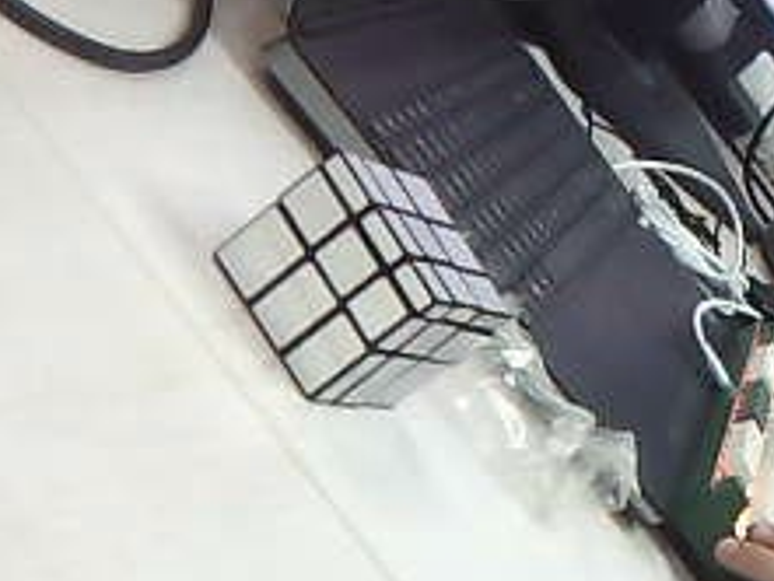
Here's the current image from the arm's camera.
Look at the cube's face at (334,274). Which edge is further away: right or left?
Left

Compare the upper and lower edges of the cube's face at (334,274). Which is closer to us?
Lower

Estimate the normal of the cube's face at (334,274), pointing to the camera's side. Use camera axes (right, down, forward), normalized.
(-0.49, -0.14, -0.86)

